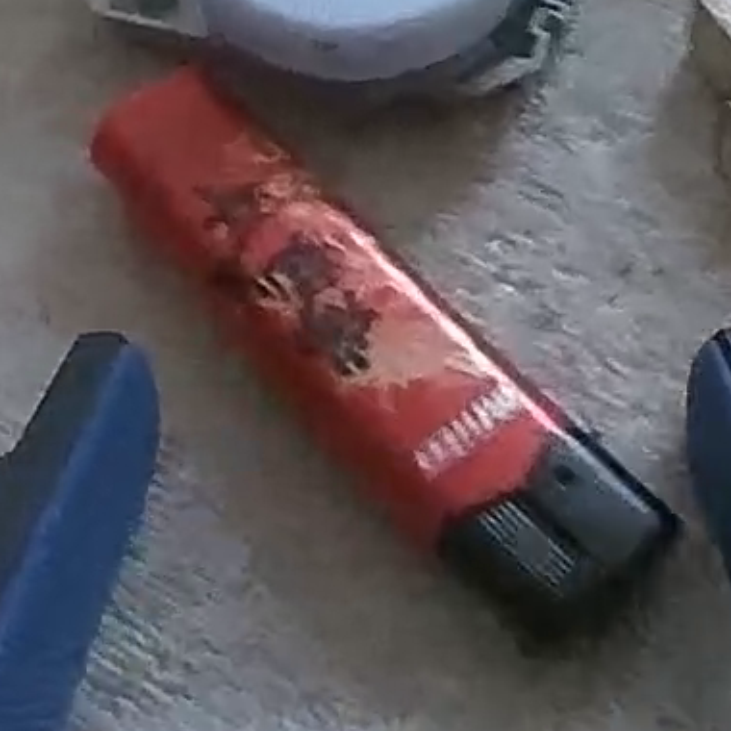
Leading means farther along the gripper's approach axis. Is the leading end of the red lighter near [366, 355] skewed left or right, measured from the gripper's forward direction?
left

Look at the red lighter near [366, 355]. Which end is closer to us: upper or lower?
lower

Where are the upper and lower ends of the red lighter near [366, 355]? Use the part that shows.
[122, 94] and [620, 603]

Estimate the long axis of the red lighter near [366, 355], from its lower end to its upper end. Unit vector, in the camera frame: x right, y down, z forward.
(-0.64, -0.66, 0.39)

